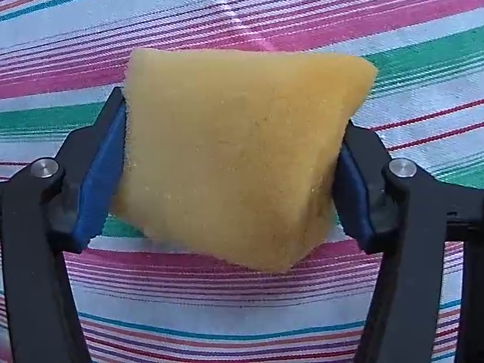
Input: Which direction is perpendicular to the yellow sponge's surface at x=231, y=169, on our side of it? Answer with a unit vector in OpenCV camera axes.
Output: x=-0.31, y=0.15, z=-0.94
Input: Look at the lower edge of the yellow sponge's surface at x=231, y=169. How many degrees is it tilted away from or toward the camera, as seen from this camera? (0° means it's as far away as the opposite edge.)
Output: 7 degrees away from the camera
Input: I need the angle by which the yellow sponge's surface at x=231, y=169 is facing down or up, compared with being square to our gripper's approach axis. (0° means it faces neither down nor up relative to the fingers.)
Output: 34 degrees up
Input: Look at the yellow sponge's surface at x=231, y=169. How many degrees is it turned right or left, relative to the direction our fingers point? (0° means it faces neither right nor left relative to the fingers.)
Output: 25 degrees left
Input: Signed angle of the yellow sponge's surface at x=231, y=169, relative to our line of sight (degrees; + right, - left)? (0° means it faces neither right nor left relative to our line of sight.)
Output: -20
